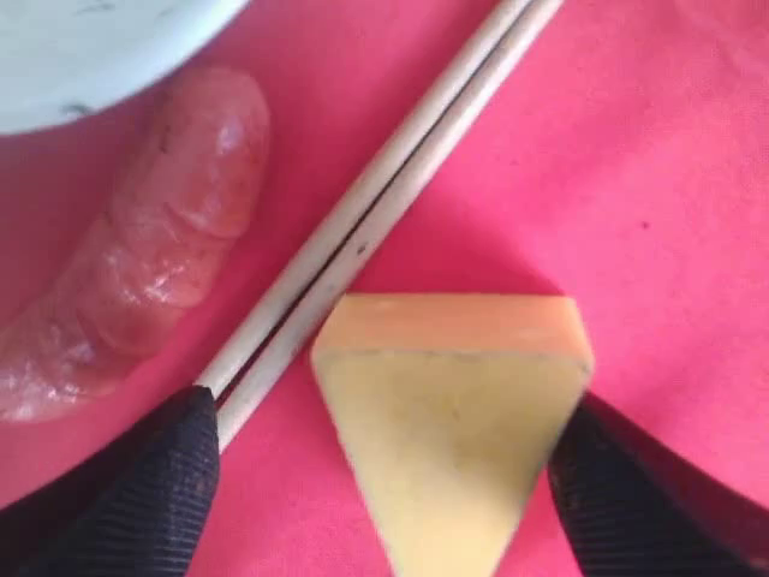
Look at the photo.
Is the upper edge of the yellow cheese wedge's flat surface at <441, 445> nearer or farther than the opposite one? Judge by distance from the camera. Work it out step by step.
Normal (right, down, forward): [-0.15, 0.37, -0.92]
Result: Nearer.
